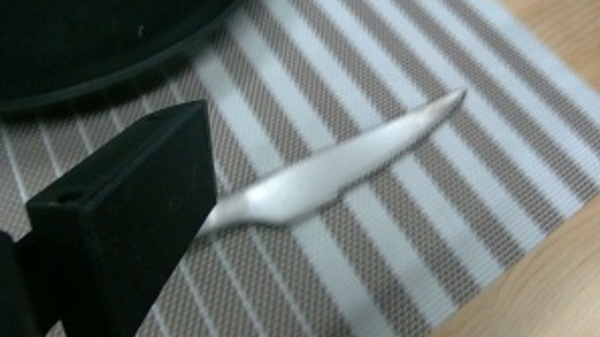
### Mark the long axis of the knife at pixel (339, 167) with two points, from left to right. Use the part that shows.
(198, 240) and (469, 99)

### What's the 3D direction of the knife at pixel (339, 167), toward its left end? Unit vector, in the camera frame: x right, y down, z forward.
(-0.88, 0.44, -0.16)

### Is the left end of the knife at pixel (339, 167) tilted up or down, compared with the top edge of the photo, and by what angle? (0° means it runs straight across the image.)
27 degrees down

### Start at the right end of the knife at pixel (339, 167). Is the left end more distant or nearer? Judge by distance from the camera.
nearer

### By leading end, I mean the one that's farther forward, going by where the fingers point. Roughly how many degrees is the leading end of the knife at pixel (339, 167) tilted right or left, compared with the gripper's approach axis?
61 degrees right

